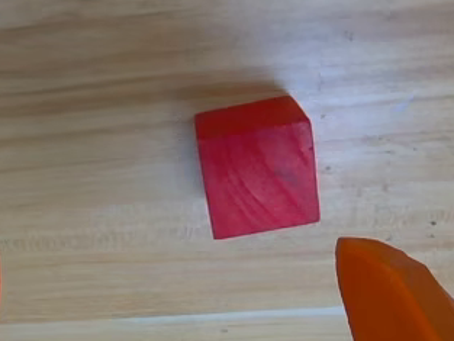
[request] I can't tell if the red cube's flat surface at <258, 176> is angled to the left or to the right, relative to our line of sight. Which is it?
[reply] to the right
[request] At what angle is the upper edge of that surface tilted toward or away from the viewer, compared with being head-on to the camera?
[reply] toward the viewer by 17°
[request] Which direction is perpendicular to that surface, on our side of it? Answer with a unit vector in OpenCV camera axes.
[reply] (0.13, 0.28, -0.95)
